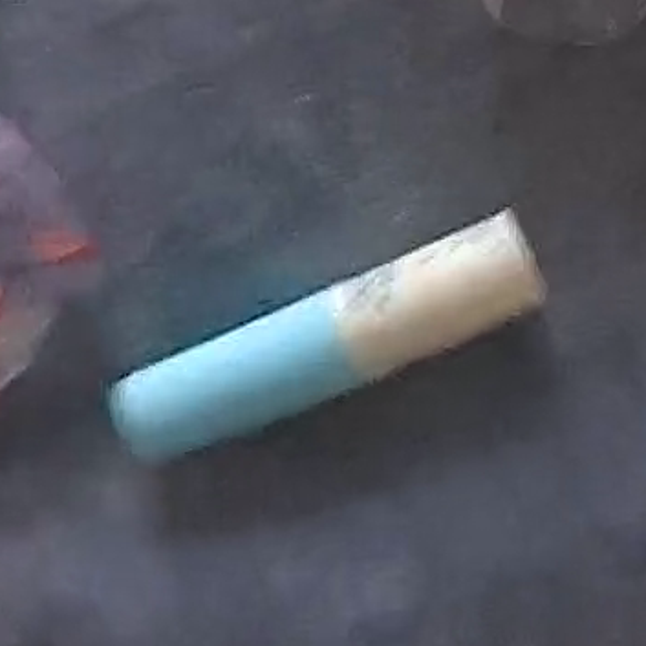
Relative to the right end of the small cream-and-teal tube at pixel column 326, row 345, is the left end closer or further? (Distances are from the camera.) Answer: Further
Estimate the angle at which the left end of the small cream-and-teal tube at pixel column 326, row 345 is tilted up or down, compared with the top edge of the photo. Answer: 24 deg down
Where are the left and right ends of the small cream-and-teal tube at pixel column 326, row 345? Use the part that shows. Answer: column 119, row 434 and column 529, row 247
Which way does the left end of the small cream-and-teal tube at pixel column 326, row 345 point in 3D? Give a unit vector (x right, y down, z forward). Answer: [-0.89, 0.41, 0.18]
